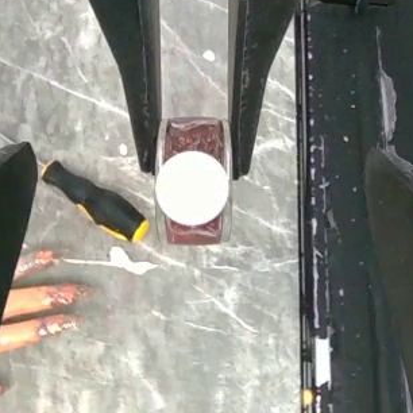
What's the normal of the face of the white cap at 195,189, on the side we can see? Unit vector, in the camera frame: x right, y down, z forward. [0.04, 0.07, -1.00]
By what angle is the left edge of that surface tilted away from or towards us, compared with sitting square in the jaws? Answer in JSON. {"direction": "towards", "degrees": 4}
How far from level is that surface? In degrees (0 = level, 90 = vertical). 19 degrees
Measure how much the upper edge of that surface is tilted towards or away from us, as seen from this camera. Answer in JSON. {"direction": "towards", "degrees": 3}
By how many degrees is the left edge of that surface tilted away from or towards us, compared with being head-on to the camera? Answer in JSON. {"direction": "towards", "degrees": 1}
